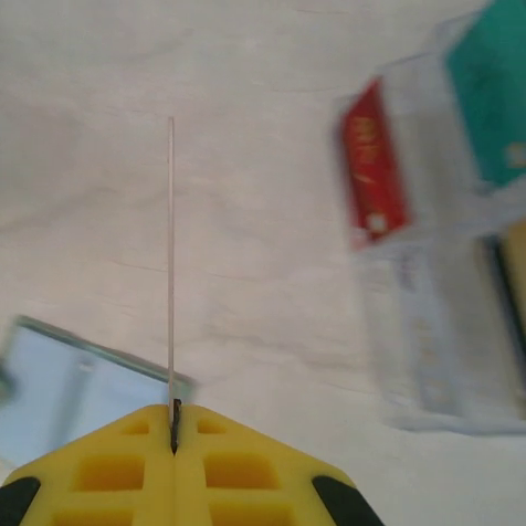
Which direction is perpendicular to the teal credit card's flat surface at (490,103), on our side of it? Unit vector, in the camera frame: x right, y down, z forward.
x=-0.97, y=0.08, z=-0.22
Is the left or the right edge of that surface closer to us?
The right edge
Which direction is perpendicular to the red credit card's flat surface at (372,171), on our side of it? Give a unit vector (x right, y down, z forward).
x=-0.94, y=0.04, z=-0.32
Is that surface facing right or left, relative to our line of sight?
Left
